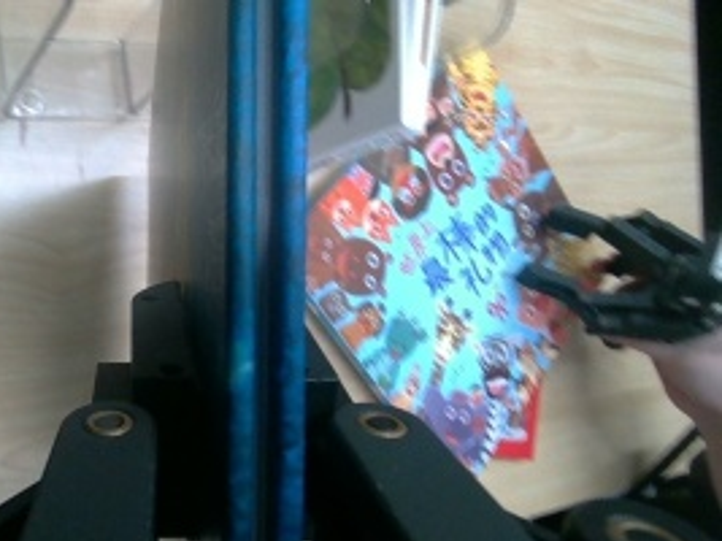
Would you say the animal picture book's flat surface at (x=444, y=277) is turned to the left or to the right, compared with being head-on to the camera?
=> right
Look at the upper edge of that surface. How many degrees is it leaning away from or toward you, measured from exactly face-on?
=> away by 5°
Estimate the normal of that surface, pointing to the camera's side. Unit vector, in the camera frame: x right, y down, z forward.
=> x=0.68, y=-0.08, z=-0.73
